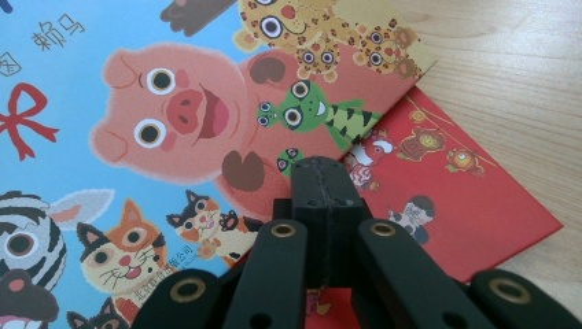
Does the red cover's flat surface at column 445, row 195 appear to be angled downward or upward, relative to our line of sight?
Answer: upward
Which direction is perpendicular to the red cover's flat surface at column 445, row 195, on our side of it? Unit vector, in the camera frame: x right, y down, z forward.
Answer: [-0.19, -0.48, -0.86]
